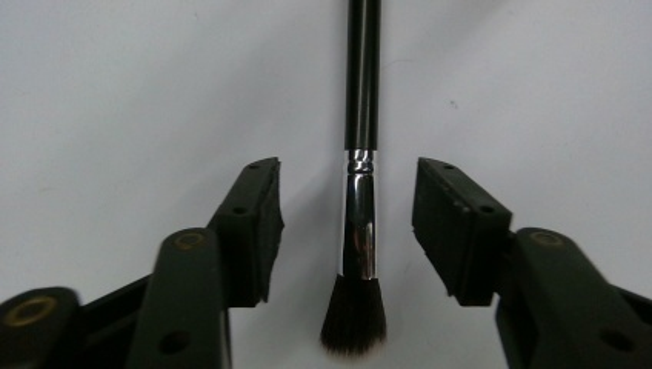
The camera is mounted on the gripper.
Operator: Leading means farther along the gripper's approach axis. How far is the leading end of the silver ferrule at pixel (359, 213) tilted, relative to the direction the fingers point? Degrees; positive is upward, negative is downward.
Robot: 72
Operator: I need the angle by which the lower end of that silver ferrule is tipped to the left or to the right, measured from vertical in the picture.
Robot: to the left by 2°
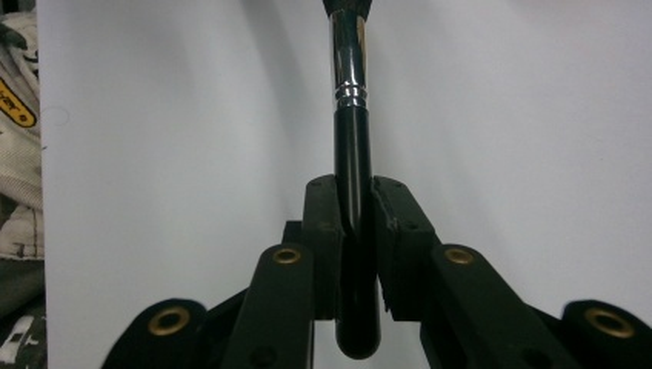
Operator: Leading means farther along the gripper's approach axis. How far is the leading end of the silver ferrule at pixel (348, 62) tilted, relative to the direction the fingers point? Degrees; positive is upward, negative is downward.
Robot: 56
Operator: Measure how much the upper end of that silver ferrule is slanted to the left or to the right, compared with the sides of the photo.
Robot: to the left by 1°
